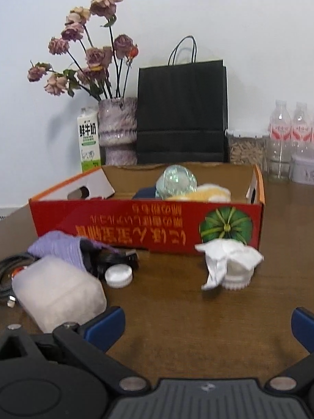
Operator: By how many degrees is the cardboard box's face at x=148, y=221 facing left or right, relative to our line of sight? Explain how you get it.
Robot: Normal (right, down, forward): [-0.31, 0.40, -0.86]
Result: left by 22°
